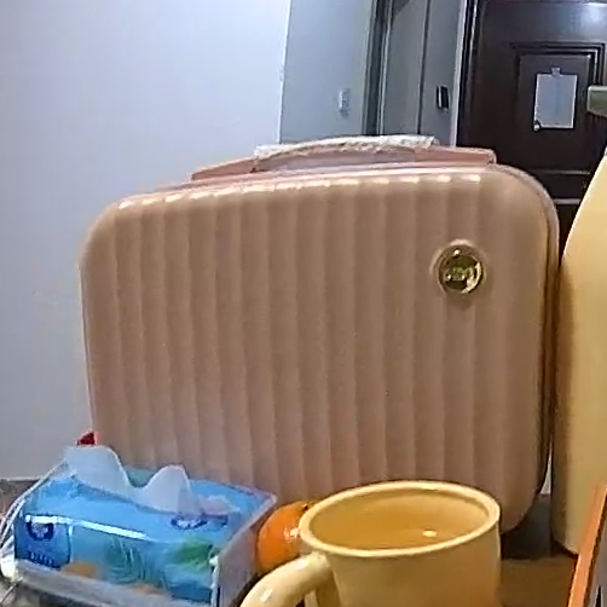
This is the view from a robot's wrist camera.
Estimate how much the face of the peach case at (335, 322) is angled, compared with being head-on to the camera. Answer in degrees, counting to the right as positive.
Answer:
-17
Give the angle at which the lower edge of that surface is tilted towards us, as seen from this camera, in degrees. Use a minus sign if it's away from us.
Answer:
-8
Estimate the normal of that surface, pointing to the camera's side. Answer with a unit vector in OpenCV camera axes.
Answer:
x=-0.32, y=0.11, z=-0.94
